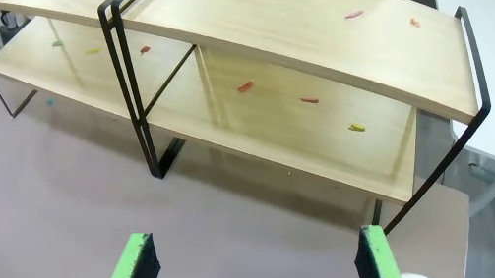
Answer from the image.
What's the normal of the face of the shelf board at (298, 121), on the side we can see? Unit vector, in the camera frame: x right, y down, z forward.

(0.04, -0.60, -0.80)

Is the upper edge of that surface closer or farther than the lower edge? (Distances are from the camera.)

farther

